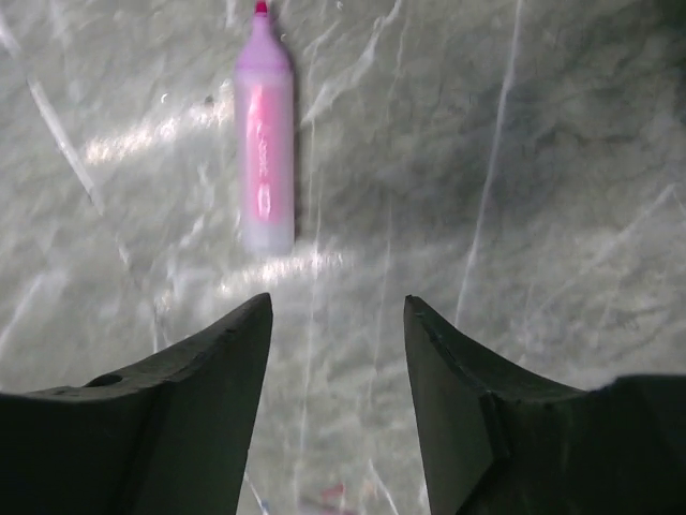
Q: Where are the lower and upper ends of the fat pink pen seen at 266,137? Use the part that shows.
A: 271,254 and 261,1
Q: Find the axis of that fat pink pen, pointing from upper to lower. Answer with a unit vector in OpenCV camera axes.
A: [-0.02, 0.94, 0.33]
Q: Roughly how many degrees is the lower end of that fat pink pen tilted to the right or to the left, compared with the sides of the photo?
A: To the right by 2 degrees
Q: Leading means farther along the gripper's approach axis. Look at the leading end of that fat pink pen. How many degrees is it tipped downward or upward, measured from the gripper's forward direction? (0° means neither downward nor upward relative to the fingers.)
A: Upward by 59 degrees
